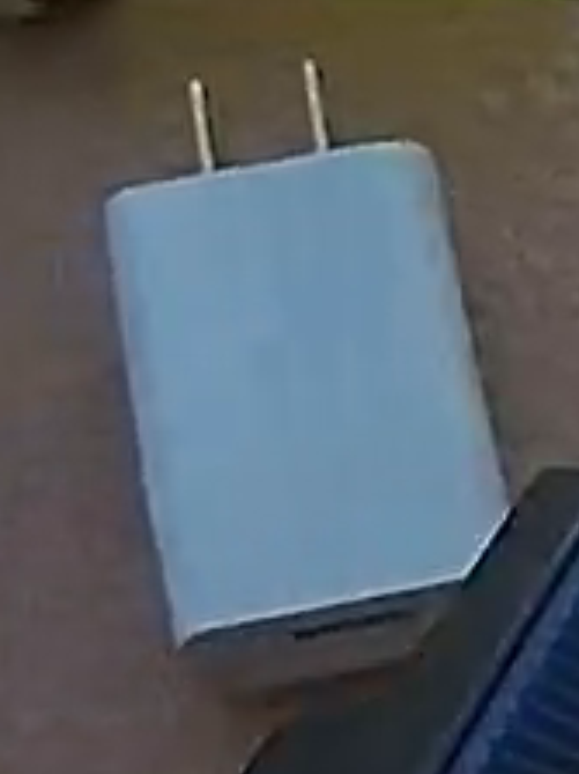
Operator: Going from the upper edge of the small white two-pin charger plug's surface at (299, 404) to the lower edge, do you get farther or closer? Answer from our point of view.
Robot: closer
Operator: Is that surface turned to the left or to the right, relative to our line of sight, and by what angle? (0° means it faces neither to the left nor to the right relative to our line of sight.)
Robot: 8 deg to the left
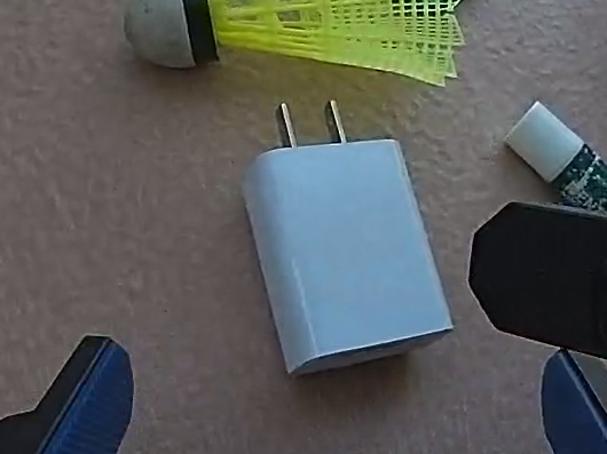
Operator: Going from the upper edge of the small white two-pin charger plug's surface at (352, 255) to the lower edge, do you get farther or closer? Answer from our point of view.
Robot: closer
